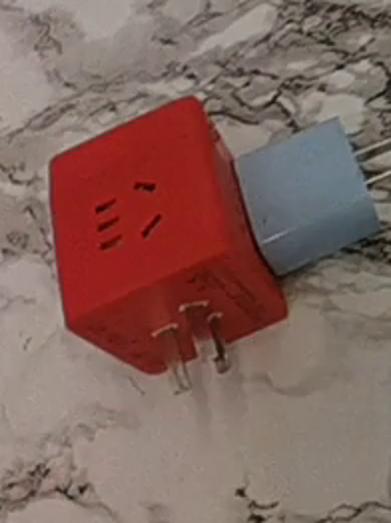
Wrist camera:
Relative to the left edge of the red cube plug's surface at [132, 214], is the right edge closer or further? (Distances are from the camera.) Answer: closer
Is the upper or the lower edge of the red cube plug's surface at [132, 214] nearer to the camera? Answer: the lower edge
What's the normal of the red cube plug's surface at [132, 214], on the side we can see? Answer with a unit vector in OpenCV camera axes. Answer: [-0.40, -0.38, -0.84]
